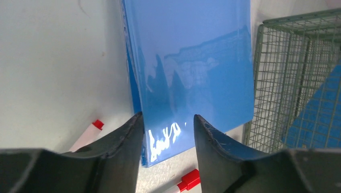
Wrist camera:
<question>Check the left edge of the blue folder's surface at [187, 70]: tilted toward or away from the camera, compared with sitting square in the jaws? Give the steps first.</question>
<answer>Normal (right, down, forward): x=0.53, y=0.12, z=-0.84
Line between the fingertips: x=1.00, y=-0.01, z=-0.01
Result: Toward</answer>
